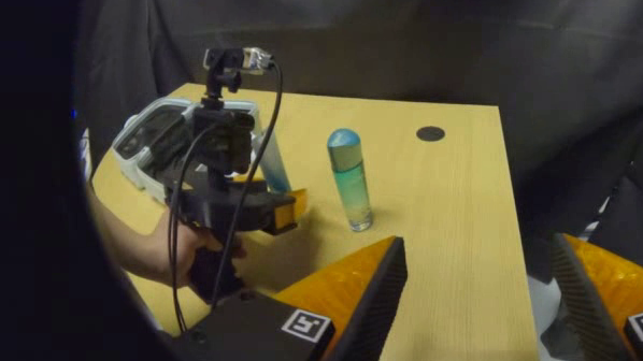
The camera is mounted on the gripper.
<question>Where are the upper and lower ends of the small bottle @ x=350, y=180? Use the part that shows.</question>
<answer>x=341, y=129 and x=363, y=230</answer>
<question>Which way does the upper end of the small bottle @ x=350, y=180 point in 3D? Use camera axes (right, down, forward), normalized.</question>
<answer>x=-0.17, y=-0.75, z=-0.64</answer>
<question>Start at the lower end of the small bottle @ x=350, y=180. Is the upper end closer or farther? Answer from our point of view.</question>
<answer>closer</answer>
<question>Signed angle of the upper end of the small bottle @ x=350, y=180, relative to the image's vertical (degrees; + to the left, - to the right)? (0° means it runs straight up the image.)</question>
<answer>12</answer>
